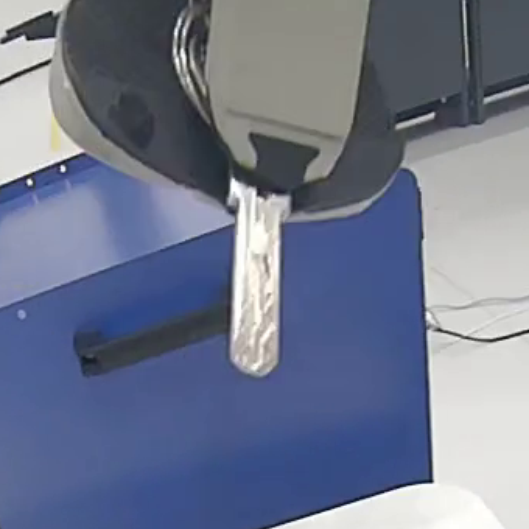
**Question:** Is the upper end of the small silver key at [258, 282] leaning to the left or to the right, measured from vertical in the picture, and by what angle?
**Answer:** 5° right

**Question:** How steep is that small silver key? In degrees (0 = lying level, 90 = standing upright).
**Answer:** 55°

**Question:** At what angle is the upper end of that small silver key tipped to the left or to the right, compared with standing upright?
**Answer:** 20° right

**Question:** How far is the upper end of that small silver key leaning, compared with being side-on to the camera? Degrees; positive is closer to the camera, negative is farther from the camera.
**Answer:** -15

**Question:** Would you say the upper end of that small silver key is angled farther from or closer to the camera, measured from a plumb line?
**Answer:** farther

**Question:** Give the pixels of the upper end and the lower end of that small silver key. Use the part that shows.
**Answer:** [267, 179] and [249, 375]

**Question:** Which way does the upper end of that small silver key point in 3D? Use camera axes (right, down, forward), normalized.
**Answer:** [0.06, -0.96, 0.27]

